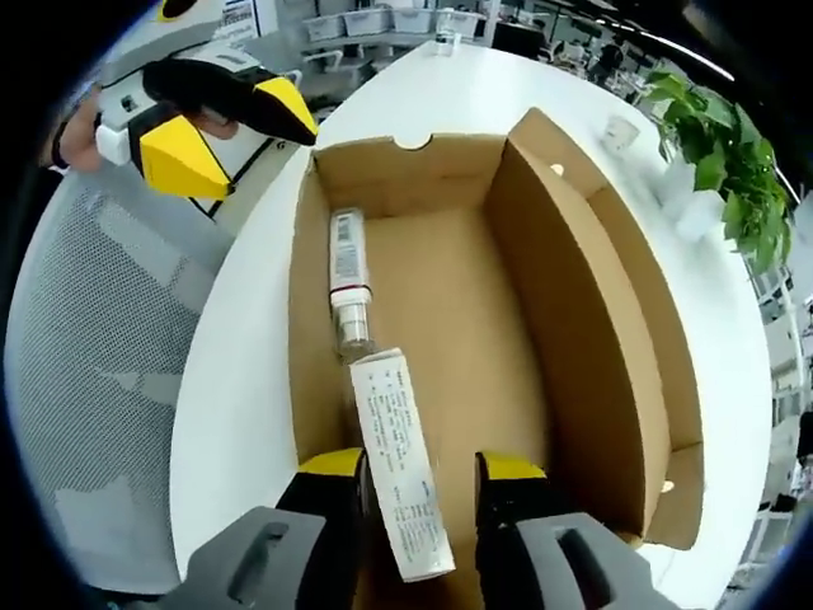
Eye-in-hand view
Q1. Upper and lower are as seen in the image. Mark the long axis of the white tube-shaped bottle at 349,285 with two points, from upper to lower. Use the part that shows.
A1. 348,209 and 354,361

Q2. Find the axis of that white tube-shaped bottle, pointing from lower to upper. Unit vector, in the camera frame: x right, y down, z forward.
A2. (-0.12, -0.93, 0.35)

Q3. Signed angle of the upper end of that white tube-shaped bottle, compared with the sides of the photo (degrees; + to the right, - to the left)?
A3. -2

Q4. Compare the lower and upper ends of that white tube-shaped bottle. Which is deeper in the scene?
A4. Upper

